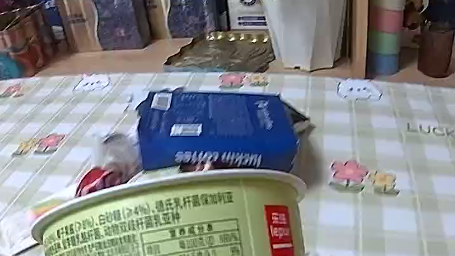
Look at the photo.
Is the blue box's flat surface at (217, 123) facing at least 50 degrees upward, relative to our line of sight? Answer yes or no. yes
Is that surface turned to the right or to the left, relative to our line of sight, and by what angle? right by 3 degrees
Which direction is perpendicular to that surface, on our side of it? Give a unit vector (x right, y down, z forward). [0.04, -0.88, -0.48]
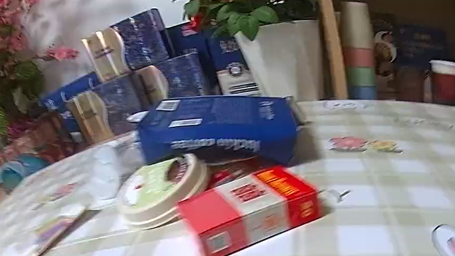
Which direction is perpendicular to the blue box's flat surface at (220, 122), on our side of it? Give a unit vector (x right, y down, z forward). [-0.04, -0.92, -0.38]
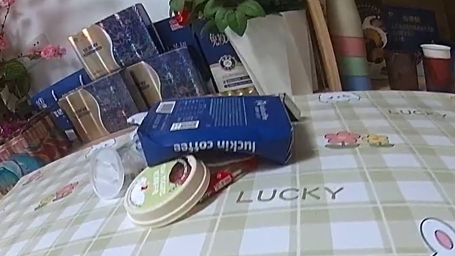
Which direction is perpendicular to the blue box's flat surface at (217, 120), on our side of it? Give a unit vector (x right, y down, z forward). [-0.08, -0.91, -0.40]
